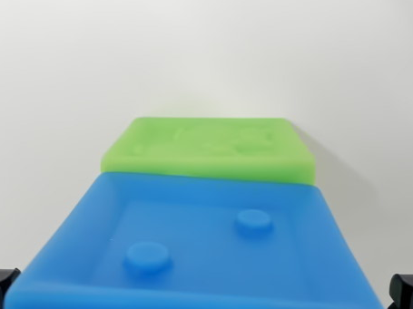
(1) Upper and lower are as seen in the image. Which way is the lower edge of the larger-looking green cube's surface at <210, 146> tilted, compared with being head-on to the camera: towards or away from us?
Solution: towards
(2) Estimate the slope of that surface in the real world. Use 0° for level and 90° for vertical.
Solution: 87°
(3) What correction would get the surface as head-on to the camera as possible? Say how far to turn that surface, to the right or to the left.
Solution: turn it left by 1°
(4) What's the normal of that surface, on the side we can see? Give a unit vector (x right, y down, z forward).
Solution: (0.00, -0.95, -0.30)
